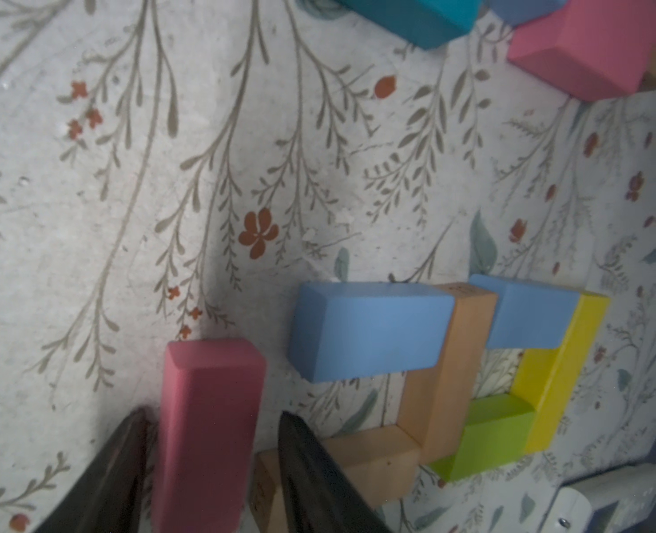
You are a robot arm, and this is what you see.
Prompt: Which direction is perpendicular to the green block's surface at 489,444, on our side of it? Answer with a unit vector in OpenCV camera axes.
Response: [0.63, 0.24, -0.74]

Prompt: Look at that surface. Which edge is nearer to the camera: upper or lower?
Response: Upper.

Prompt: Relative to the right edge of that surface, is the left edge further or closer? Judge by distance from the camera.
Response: Closer.

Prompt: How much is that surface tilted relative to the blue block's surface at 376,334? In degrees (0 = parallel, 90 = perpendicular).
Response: 1 degree.

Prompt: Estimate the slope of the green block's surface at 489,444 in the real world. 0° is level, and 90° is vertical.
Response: 1 degree.

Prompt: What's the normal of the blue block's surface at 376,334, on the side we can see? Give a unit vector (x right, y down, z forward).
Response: [0.62, 0.26, -0.74]

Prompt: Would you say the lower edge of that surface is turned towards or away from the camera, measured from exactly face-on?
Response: Away.

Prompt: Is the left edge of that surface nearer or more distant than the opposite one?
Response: Nearer.

